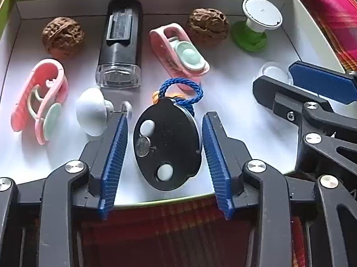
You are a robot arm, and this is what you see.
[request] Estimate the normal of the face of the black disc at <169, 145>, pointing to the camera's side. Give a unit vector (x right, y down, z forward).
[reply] [-0.31, 0.01, -0.95]
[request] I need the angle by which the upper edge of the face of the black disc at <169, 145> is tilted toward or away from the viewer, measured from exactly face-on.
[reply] 3 degrees toward the viewer
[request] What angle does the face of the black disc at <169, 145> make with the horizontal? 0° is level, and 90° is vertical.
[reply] 36 degrees
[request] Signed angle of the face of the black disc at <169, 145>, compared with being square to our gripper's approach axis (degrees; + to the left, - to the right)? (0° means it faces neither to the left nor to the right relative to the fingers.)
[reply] 26
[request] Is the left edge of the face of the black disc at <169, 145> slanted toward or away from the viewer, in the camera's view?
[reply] away from the viewer
